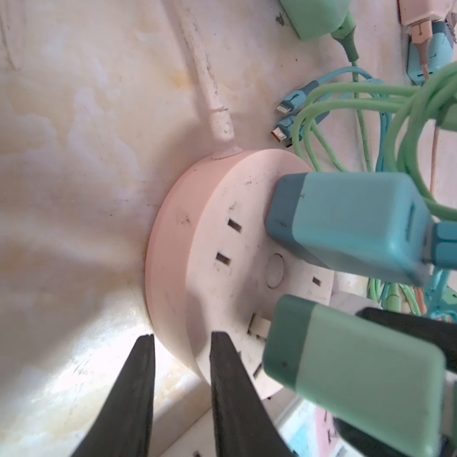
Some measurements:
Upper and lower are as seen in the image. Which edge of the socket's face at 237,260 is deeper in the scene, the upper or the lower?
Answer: lower
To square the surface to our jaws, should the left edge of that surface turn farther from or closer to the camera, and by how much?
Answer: turn it 34 degrees farther from the camera
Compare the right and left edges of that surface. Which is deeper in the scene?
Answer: right
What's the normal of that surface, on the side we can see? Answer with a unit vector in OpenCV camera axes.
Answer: [0.69, 0.13, -0.71]
